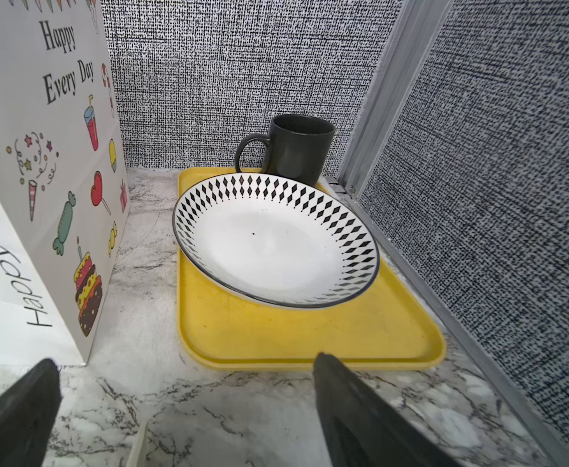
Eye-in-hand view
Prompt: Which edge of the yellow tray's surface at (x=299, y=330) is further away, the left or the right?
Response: Right.

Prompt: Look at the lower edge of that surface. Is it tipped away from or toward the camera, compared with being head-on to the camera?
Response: Toward.

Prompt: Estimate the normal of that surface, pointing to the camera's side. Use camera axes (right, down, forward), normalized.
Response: x=0.23, y=-0.79, z=-0.57

